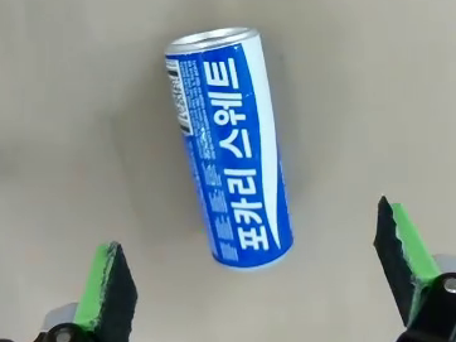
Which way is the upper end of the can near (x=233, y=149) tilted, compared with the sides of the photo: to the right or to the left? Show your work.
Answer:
Ends: upper (x=210, y=30); lower (x=255, y=268)
Result: to the left
